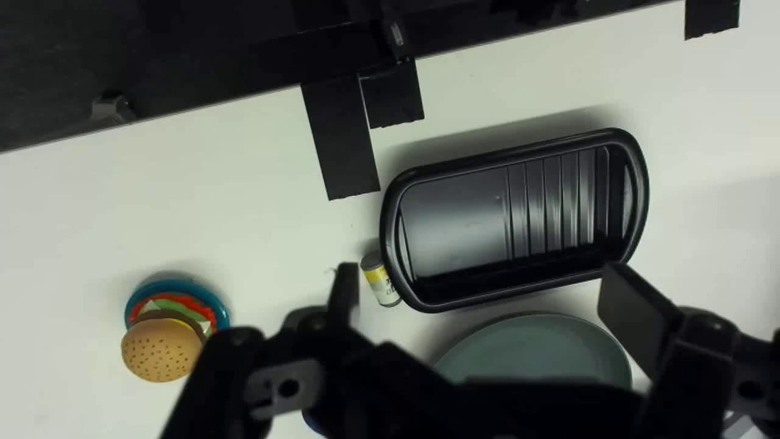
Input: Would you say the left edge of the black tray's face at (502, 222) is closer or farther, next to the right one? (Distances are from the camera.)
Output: Closer
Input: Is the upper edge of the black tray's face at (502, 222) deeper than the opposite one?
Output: No
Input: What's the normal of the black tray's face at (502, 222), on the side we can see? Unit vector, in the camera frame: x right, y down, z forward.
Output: (0.10, 0.40, -0.91)
